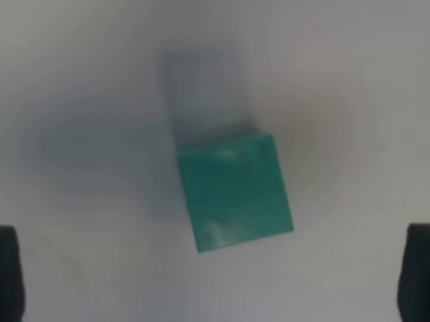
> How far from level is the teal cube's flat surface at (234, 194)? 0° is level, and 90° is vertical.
1°
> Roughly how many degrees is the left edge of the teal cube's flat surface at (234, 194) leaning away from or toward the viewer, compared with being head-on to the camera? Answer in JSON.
{"direction": "toward", "degrees": 6}
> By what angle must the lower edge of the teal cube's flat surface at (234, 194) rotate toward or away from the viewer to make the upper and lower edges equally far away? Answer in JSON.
{"turn": "toward", "degrees": 8}
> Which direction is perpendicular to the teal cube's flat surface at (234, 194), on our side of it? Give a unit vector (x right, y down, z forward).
[0.06, 0.08, -1.00]
